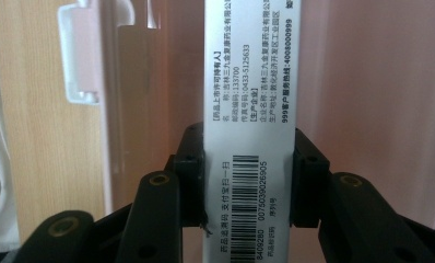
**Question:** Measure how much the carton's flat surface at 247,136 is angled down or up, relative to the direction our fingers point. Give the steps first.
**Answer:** Normal (right, down, forward): (-0.01, 0.15, -0.99)
Fingers: (-0.01, -0.31, 0.95)
Result: 9° up

